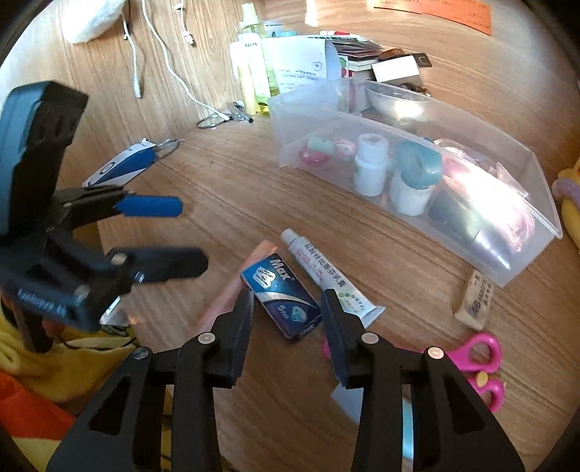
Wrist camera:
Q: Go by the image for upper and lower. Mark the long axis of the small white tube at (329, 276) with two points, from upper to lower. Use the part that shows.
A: (284, 230) and (373, 321)
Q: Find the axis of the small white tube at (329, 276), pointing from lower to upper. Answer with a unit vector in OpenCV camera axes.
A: [-0.56, -0.56, 0.61]
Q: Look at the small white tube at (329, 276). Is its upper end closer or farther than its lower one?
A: Farther
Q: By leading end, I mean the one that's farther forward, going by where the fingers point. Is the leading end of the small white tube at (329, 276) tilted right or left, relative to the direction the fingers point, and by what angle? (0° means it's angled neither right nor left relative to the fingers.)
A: 36° left
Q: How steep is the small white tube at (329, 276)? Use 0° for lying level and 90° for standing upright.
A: 2°
